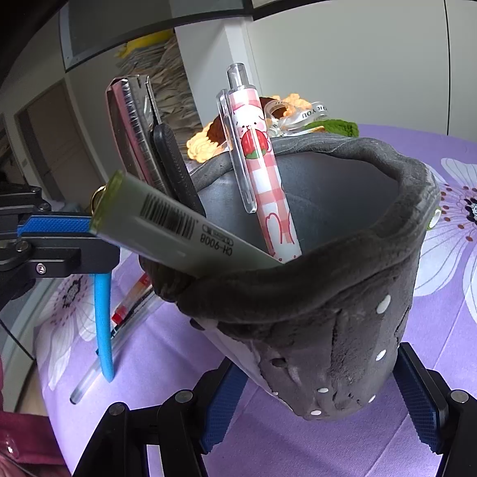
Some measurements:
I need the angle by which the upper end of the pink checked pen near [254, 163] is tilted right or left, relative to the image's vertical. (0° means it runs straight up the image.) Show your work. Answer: Ends: upper [226, 65]; lower [287, 261]
Result: 18 deg left
